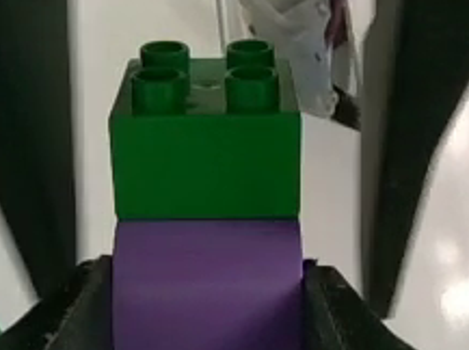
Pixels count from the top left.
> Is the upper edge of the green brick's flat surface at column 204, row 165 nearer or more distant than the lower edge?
Nearer
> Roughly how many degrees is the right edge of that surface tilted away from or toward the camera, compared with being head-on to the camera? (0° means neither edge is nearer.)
Toward by 3 degrees
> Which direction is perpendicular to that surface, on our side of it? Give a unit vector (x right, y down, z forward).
x=-0.02, y=0.39, z=-0.92
